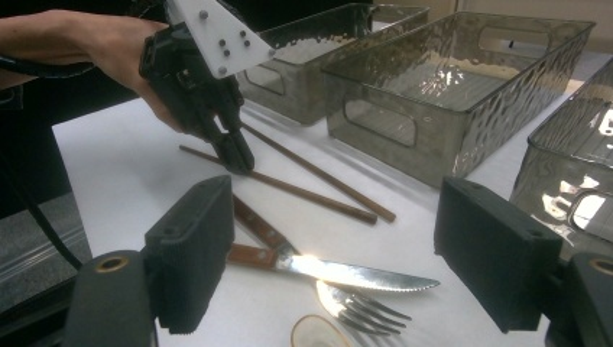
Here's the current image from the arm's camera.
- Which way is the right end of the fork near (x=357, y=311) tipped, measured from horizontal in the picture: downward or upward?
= Down
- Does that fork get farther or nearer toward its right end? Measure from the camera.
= Nearer
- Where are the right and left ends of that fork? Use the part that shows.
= (x=406, y=333) and (x=313, y=291)
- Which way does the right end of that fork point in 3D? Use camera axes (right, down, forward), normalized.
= x=0.85, y=0.22, z=-0.47
